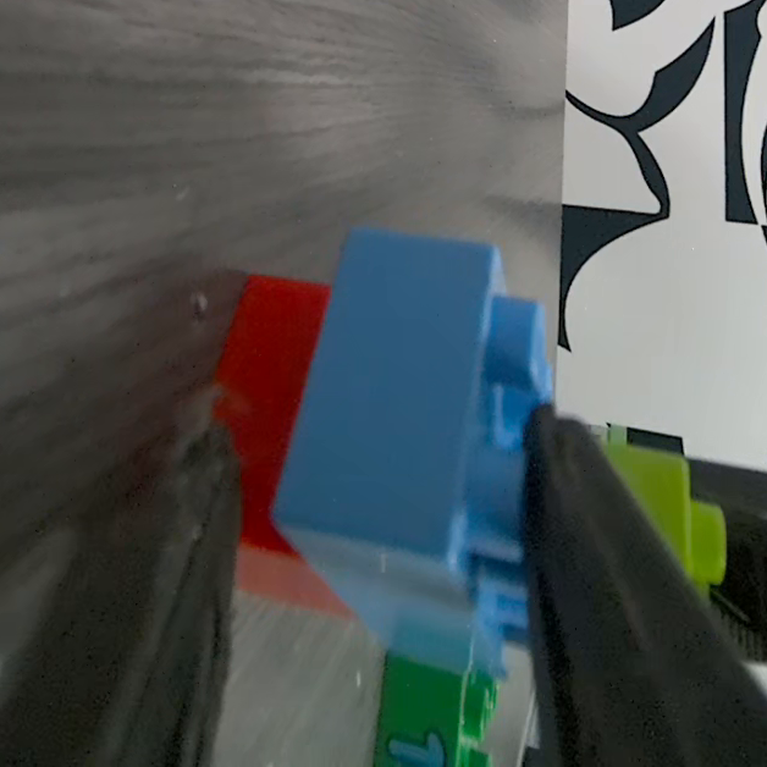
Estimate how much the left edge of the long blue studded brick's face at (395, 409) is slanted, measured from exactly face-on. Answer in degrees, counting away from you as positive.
7
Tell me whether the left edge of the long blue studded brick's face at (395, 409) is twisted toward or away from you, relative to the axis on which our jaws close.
away from me
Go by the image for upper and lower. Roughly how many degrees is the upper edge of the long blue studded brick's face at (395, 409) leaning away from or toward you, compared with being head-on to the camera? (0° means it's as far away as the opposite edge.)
17 deg away from me
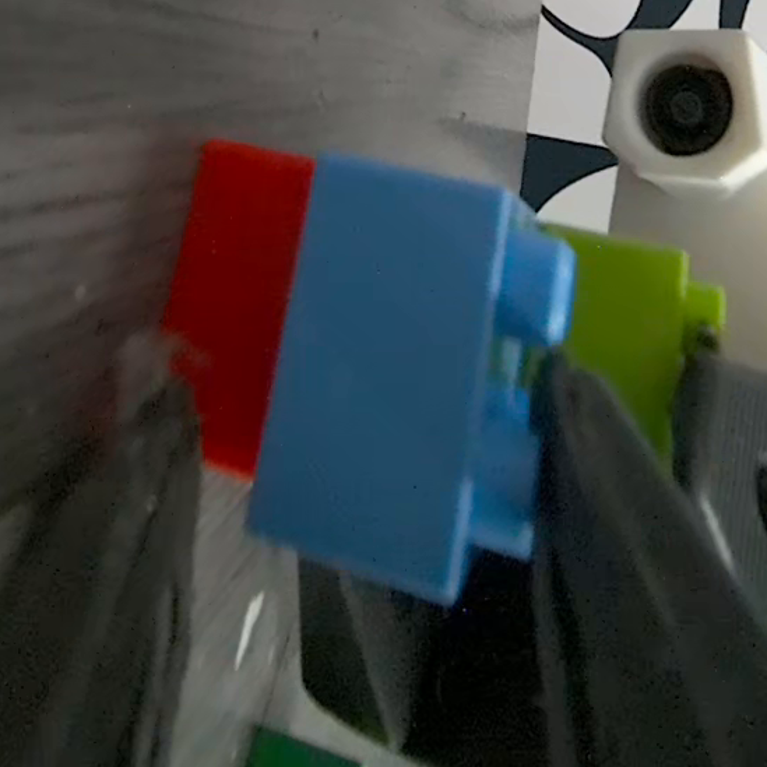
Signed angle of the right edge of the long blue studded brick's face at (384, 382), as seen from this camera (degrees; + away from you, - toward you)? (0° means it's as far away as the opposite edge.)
-7
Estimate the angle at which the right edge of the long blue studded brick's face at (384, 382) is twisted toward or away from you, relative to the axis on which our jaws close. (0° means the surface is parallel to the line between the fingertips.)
9 deg toward me
